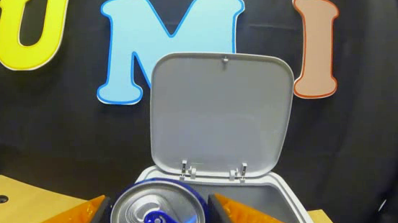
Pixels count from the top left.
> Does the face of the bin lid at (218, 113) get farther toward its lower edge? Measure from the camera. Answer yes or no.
Yes.
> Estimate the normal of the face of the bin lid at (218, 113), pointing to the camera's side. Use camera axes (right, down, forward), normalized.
[0.01, 0.30, -0.95]
